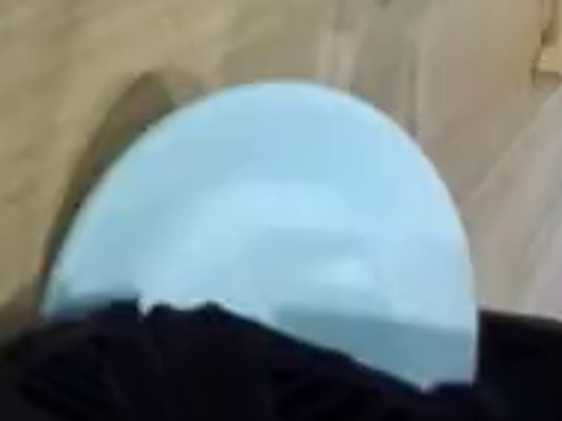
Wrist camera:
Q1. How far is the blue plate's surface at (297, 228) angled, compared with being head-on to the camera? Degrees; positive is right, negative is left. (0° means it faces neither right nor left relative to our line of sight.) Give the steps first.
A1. Normal (right, down, forward): (0.66, 0.16, -0.74)
Result: 43

